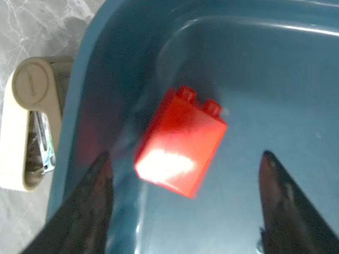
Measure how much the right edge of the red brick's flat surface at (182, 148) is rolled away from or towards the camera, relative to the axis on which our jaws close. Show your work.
Normal (right, down, forward): [-0.06, 0.28, -0.96]
Line between the fingertips: [1.00, 0.01, -0.08]
Result: away by 1 degree
